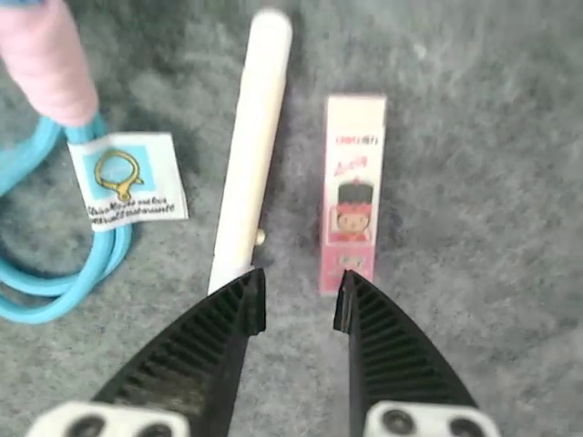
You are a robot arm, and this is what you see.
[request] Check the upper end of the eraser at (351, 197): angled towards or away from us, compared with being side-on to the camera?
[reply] Towards
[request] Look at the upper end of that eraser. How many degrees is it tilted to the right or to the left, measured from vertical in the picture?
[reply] 4° right
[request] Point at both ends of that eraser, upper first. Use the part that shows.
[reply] (358, 94) and (344, 296)
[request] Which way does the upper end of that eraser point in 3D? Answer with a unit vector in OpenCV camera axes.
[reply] (0.02, -0.94, -0.34)
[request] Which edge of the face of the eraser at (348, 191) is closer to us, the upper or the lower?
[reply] Upper
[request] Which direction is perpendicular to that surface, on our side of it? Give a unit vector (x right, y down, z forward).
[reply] (-0.01, 0.34, -0.94)
